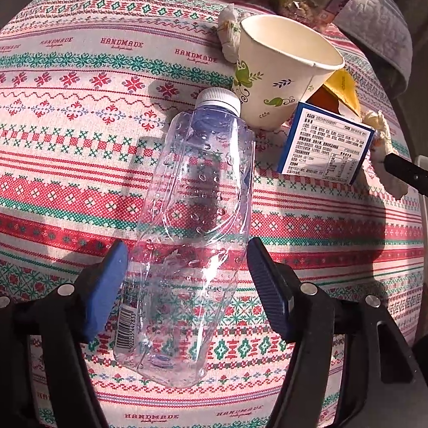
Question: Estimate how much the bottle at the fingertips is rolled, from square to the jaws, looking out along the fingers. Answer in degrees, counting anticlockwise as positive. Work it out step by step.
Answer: Ends: upper <226, 89>; lower <148, 381>
Axis, lower to upper (right, down, forward): (0.22, -0.95, 0.23)
Fingers: (-0.12, -0.38, 0.92)
Result: -17

